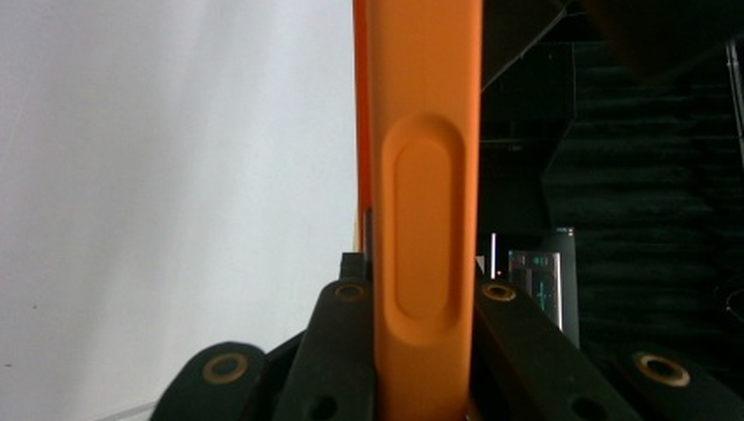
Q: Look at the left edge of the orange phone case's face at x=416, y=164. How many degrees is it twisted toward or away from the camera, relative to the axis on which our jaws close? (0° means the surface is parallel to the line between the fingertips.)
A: 1° away
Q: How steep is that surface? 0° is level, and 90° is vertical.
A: 76°
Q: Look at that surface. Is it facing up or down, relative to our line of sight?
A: Down
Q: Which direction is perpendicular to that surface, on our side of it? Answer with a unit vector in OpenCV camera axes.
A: (-0.01, 0.30, -0.95)
